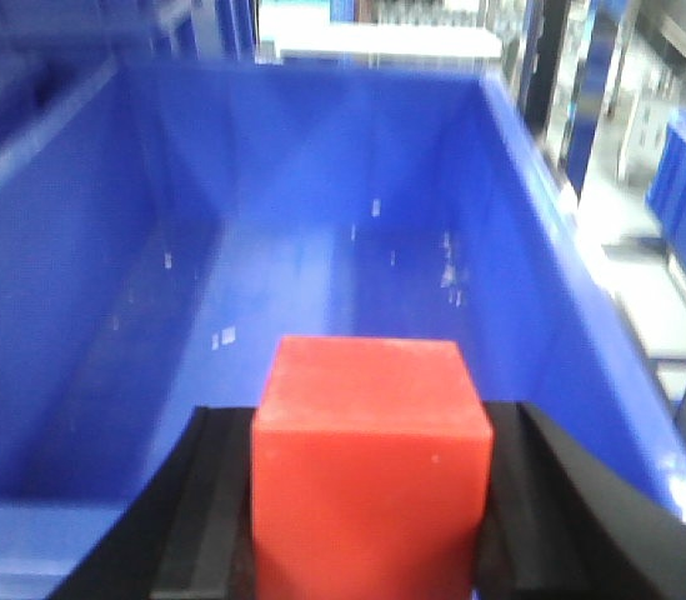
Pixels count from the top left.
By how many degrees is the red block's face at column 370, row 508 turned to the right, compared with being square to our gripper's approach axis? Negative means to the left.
3
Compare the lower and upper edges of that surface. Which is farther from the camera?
Lower
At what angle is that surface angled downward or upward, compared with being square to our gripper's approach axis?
Up by 7°
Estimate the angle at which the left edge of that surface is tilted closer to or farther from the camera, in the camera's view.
Closer by 5°
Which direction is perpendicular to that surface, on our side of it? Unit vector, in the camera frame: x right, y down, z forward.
(0.03, 0.27, -0.96)
